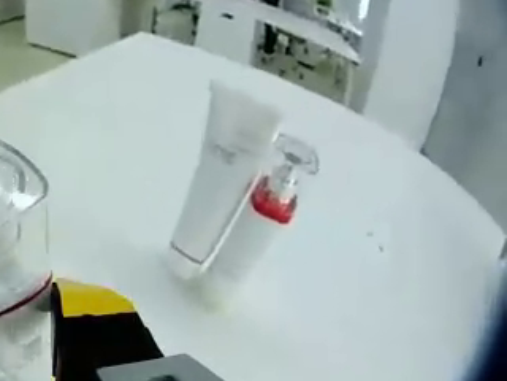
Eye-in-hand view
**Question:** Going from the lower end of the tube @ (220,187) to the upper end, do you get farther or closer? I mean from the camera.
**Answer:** Closer

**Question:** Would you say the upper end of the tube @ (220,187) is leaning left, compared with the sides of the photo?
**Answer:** No

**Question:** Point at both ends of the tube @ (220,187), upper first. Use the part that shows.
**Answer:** (254,95) and (175,274)

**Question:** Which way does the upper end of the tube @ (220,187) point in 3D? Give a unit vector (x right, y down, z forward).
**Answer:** (0.41, -0.77, -0.49)

